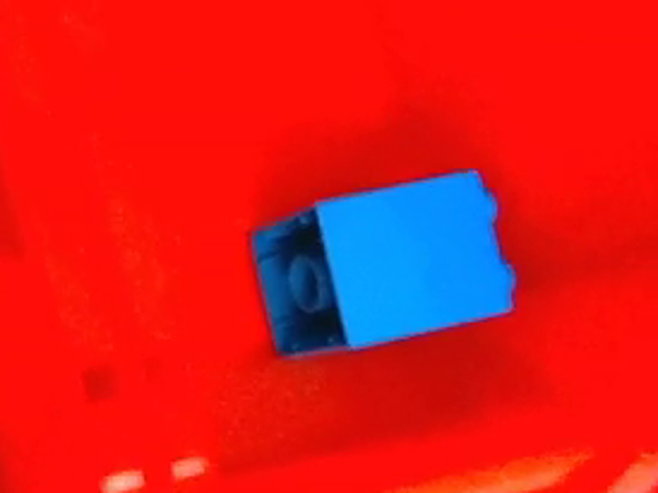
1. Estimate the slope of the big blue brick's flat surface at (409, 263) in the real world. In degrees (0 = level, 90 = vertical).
6 degrees
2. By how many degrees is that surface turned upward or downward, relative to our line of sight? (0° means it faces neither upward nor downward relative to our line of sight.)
12 degrees upward
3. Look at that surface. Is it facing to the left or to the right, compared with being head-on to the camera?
to the right
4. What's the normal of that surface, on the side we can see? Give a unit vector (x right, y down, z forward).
x=0.44, y=-0.20, z=-0.88
